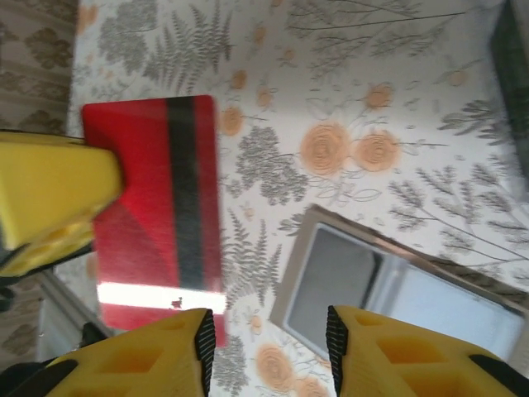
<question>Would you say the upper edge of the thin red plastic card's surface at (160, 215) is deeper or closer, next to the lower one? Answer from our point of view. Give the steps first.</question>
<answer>Normal (right, down, forward): [-0.27, 0.18, -0.95]
Result: closer</answer>
